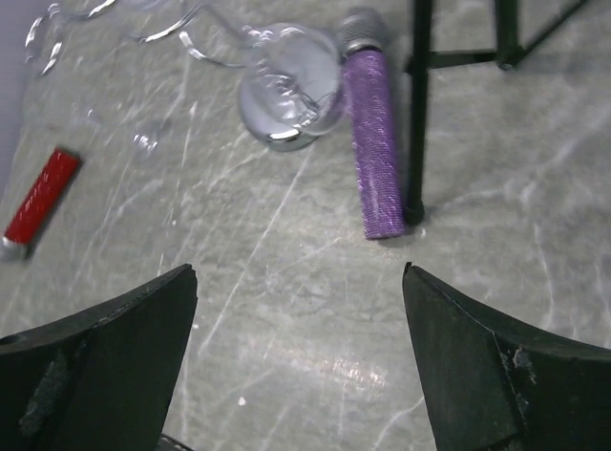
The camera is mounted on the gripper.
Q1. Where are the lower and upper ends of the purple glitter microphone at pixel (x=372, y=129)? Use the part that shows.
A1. (x=385, y=237) and (x=357, y=7)

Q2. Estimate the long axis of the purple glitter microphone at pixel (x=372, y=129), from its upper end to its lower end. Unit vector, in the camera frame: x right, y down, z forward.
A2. (0.07, 0.98, -0.21)

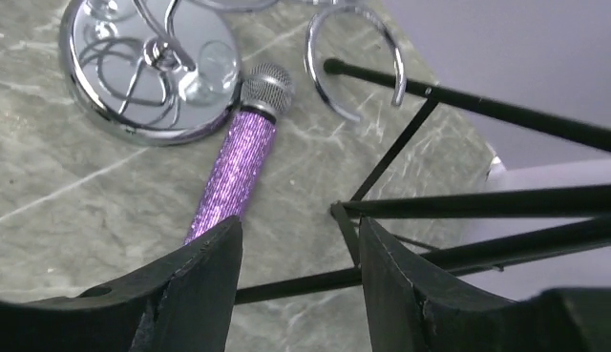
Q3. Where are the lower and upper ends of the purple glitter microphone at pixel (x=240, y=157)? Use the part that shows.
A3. (x=201, y=249) and (x=280, y=66)

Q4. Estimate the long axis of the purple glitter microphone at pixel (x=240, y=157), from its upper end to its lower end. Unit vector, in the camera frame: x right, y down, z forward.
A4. (-0.35, 0.91, -0.22)

